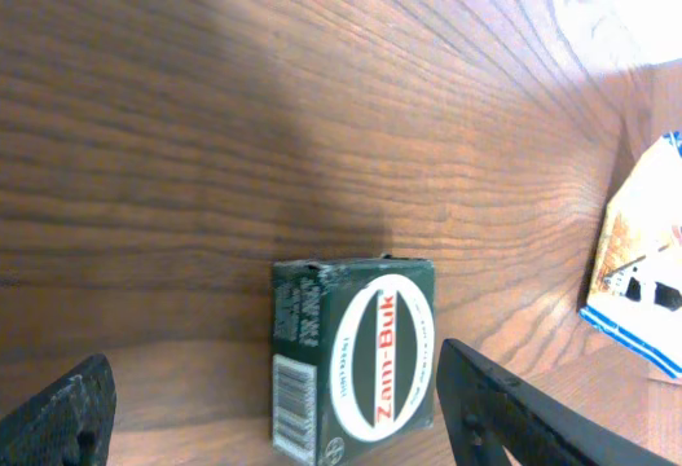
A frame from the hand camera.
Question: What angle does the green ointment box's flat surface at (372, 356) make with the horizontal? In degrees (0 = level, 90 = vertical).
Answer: 5 deg

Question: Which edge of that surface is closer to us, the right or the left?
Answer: Left

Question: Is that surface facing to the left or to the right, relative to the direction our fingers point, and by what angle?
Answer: 36 deg right

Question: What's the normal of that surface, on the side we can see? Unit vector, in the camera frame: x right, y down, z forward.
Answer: (0.69, 0.01, -0.72)

